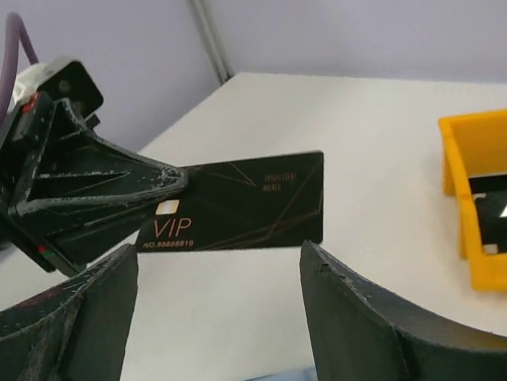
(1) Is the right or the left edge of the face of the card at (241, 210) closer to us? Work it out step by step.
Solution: Normal (right, down, forward): x=-0.27, y=-0.61, z=-0.75
Result: Right.
